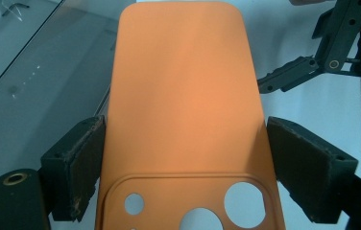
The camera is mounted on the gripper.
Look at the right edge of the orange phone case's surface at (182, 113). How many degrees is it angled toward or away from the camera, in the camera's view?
Away by 5°
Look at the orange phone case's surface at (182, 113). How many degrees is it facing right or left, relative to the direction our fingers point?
Right by 1°
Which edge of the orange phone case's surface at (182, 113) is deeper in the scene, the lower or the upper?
Upper
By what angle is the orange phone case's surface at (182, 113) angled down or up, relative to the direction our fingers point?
Up by 41°
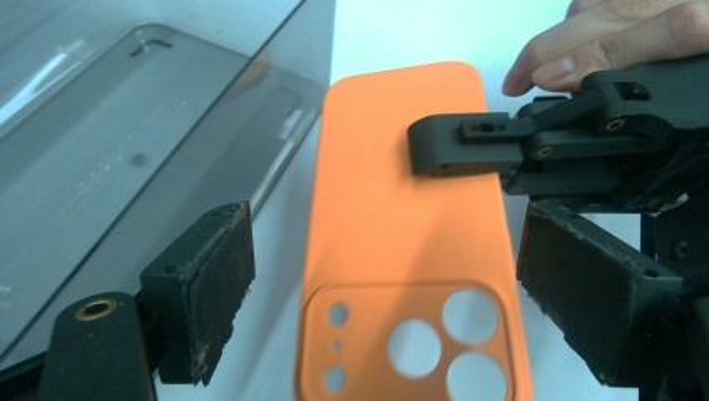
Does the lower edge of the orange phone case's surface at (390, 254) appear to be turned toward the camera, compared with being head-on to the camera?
Yep
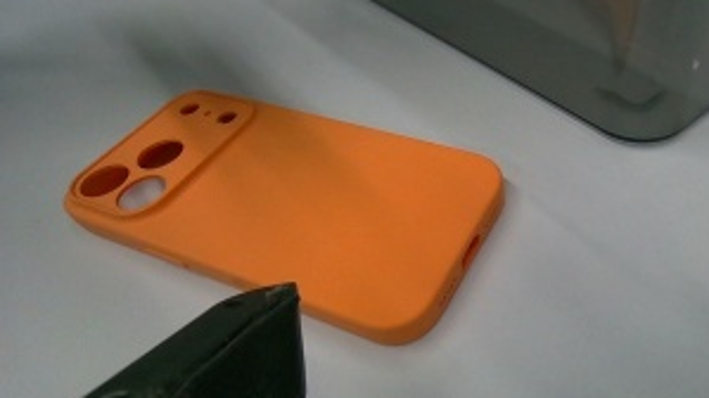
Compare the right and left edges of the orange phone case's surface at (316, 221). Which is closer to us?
Right
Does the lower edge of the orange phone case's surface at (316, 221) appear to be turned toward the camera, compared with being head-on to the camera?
Yep
